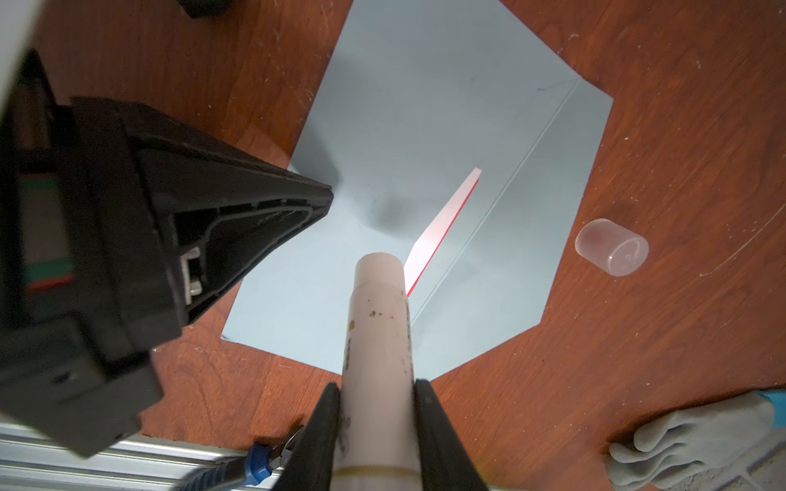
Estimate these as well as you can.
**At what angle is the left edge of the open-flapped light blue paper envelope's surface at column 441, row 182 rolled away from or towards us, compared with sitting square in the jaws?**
Towards by 6 degrees.

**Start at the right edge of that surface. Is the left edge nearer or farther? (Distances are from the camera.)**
Nearer.

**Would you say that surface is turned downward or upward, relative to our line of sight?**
Down.

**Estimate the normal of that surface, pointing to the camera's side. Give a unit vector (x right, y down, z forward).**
x=0.16, y=0.46, z=-0.87

